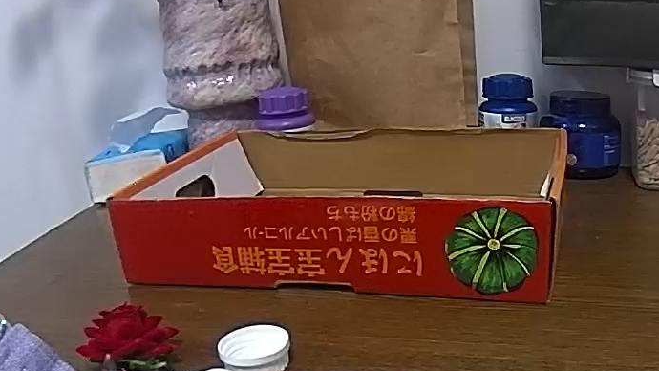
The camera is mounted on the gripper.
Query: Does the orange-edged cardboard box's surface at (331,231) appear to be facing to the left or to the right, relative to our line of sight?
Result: left
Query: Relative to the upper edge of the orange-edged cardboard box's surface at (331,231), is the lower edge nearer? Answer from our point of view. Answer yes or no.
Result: no
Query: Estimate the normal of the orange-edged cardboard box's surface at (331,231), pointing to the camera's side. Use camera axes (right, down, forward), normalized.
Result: (-0.32, 0.33, -0.89)
